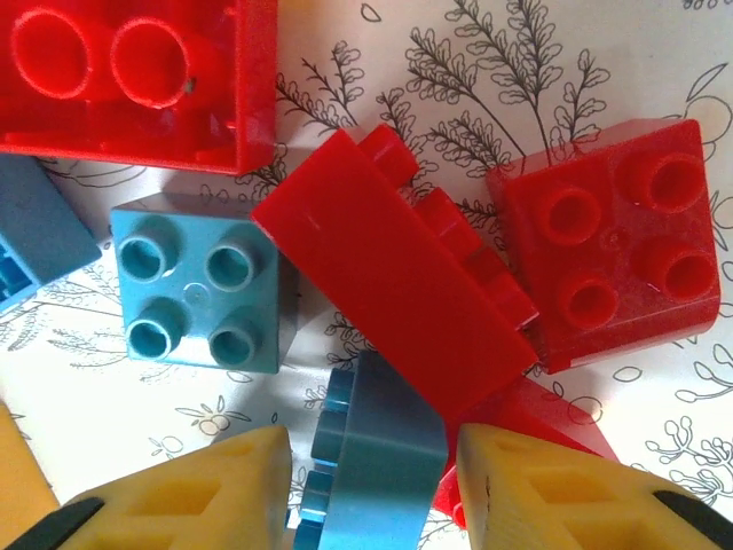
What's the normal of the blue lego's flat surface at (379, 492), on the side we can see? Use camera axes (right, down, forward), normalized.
x=-0.07, y=0.31, z=-0.95
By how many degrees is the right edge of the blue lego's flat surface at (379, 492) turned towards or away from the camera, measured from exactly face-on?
towards the camera by 4°
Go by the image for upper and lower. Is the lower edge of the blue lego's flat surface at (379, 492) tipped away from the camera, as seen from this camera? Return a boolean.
true
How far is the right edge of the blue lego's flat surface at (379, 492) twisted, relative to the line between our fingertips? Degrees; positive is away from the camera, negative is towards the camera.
-4
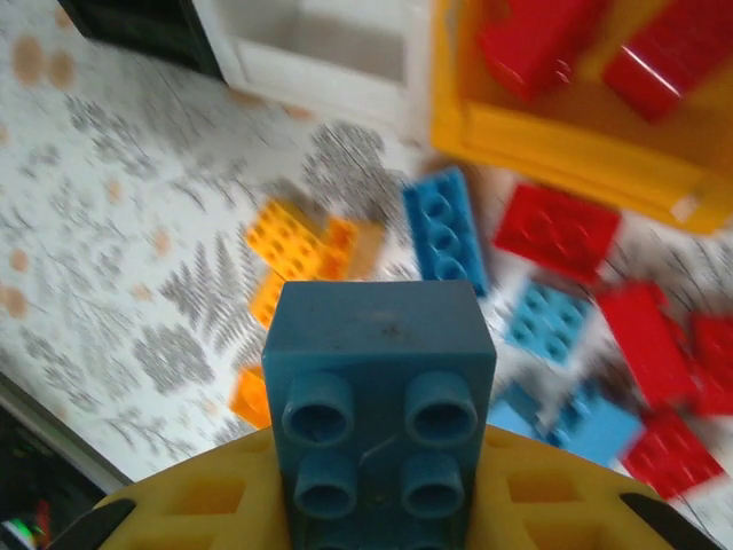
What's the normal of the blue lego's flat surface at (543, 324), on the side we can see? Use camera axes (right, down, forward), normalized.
x=-0.41, y=0.06, z=-0.91
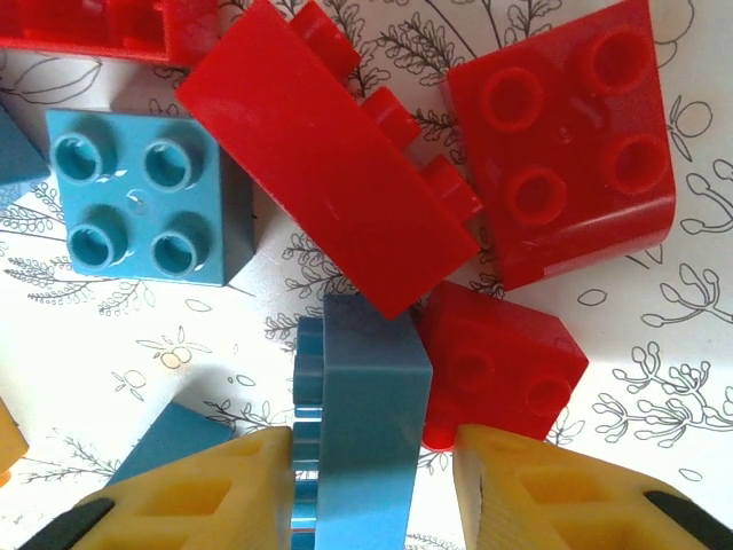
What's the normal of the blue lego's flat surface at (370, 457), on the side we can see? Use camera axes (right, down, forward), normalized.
x=0.10, y=0.36, z=-0.93
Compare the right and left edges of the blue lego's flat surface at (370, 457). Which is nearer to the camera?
the left edge
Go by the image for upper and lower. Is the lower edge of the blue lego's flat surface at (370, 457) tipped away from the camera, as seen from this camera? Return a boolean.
true
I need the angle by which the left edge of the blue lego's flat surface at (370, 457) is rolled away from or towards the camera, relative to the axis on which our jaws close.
towards the camera by 6°
